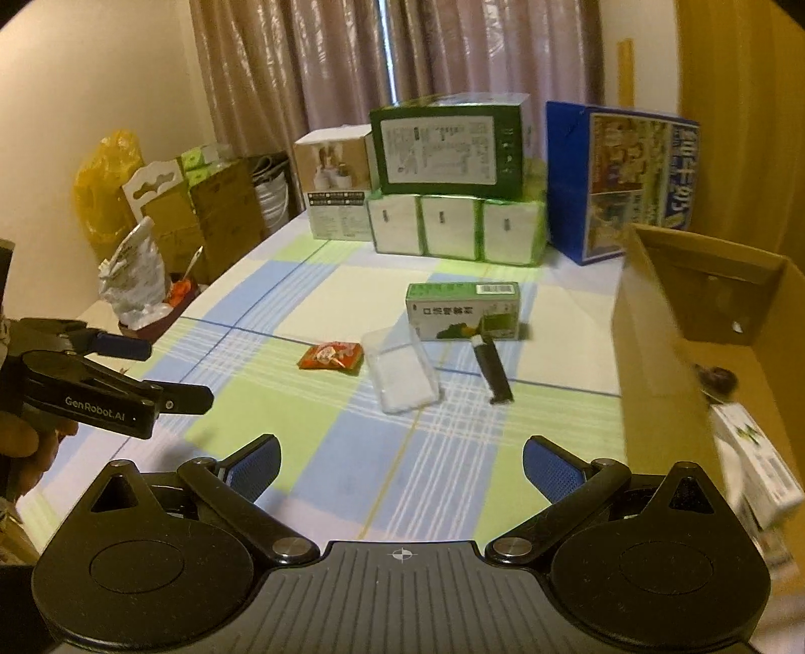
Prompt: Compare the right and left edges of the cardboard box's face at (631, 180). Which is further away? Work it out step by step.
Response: Normal (right, down, forward): x=0.28, y=0.54, z=-0.79
Result: The right edge

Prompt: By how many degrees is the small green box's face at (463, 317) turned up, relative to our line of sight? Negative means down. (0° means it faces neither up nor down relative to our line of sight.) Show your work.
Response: Normal (right, down, forward): x=-0.15, y=0.59, z=-0.79
Result: -35

